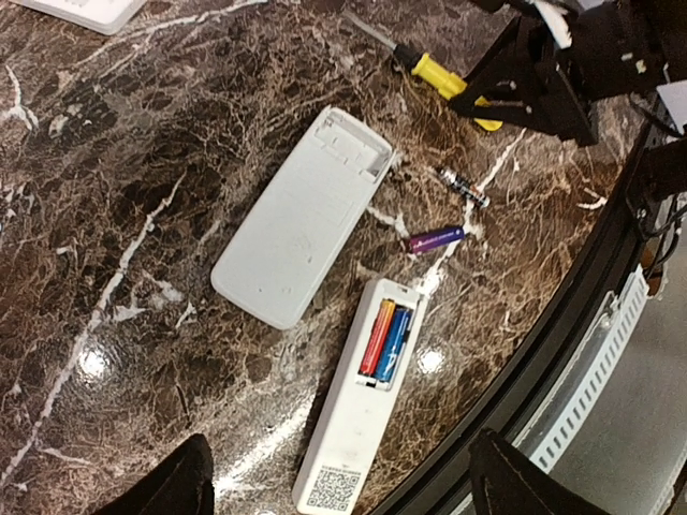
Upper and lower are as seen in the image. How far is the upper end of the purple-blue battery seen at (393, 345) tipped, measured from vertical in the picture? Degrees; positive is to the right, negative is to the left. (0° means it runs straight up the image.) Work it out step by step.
Ends: upper (405, 308); lower (381, 381)
Result: 18
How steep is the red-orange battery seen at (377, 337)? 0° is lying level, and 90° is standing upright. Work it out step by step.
Ends: upper (390, 300); lower (365, 374)
Axis, lower to upper (right, down, forward): (0.31, -0.93, 0.18)
Up: (0.29, -0.10, -0.95)
Result: 1°
